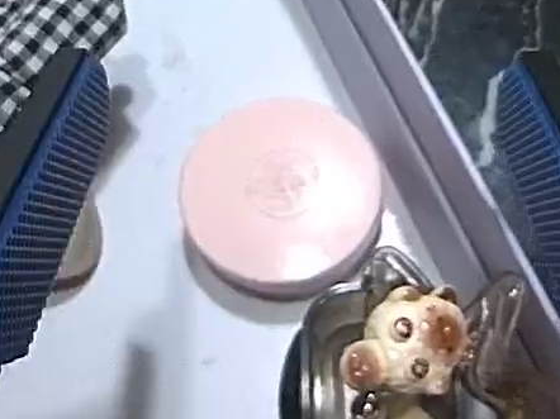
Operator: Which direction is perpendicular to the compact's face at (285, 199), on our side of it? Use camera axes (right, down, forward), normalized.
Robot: x=-0.13, y=-0.27, z=-0.96
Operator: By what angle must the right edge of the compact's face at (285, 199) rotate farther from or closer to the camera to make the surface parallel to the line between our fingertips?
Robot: turn it 6° farther from the camera
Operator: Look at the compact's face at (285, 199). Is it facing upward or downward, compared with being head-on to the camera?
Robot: up
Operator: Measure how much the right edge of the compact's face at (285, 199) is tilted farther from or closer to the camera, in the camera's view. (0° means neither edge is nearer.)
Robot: 7° closer
